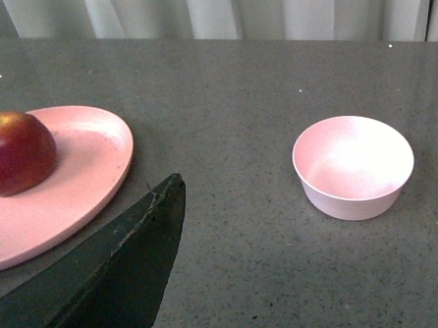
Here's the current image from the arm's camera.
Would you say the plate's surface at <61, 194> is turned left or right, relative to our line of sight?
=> Left.
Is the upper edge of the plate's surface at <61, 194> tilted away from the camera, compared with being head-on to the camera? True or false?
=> True.
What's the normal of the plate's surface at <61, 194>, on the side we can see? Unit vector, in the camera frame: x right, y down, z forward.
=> [-0.16, -0.73, -0.67]
